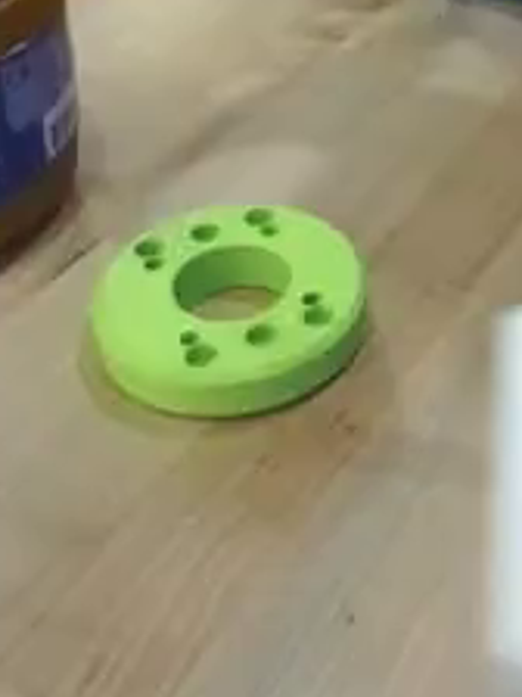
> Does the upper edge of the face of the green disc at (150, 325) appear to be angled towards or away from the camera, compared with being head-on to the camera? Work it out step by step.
Normal (right, down, forward): [-0.11, -0.70, -0.70]
Result: Away.
